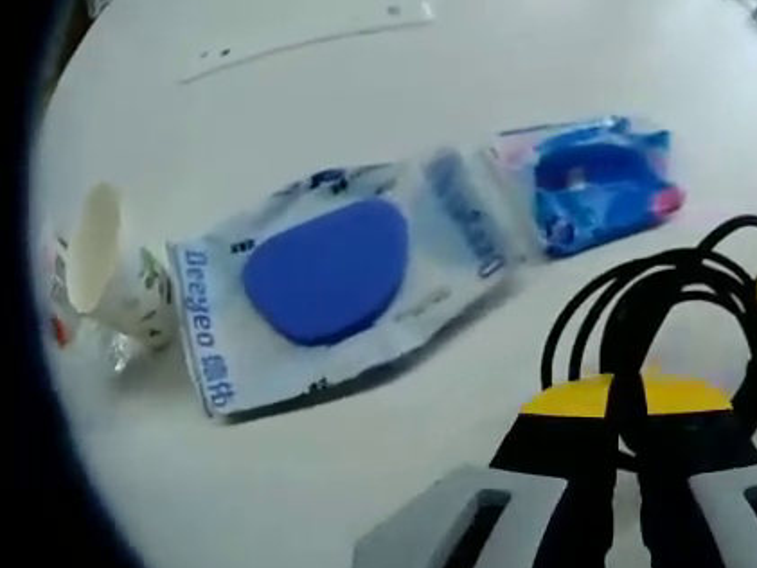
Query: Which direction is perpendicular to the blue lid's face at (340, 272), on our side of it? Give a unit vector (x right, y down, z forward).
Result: (-0.14, -0.40, -0.90)
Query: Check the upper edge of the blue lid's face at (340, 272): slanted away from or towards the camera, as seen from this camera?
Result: away
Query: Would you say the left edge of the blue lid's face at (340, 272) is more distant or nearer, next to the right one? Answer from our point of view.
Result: more distant
